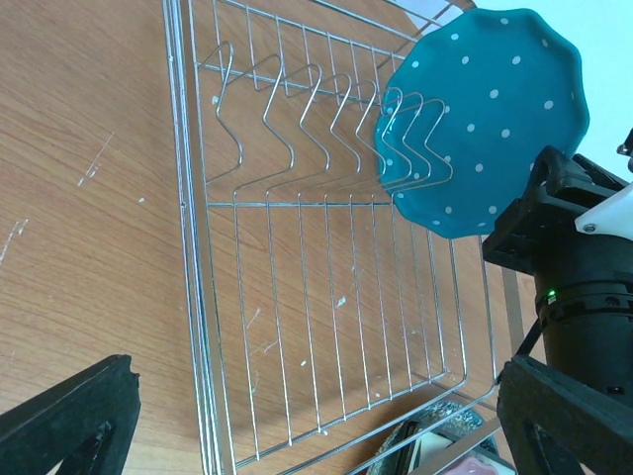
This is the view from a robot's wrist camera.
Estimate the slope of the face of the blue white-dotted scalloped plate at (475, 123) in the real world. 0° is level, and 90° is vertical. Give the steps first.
Normal (right, down, forward): x=-0.69, y=0.09, z=-0.71
Up: x=0.60, y=-0.10, z=-0.80
Result: 82 degrees
